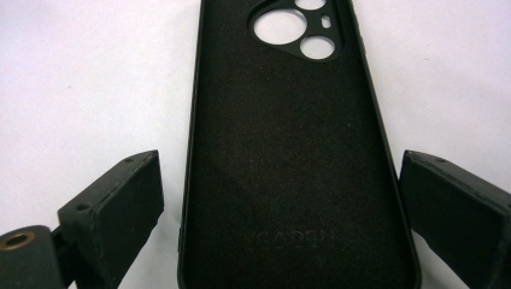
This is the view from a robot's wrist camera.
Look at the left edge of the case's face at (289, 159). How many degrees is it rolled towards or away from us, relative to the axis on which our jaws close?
4° away from us
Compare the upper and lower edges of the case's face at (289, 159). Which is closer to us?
the lower edge
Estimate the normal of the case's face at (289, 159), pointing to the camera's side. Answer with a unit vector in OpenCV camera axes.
x=-0.07, y=-0.41, z=-0.91
